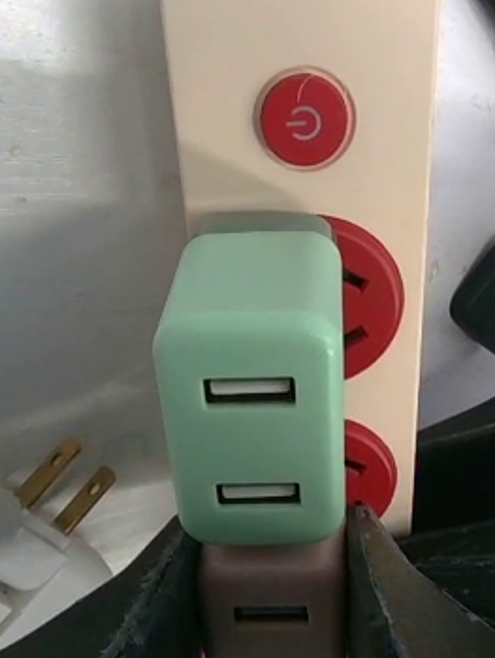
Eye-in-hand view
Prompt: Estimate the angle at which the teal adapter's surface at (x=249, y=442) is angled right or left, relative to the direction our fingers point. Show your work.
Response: Normal (right, down, forward): x=-0.03, y=0.45, z=-0.89
Fingers: x=0.06, y=-0.69, z=0.72
Result: 3 degrees right

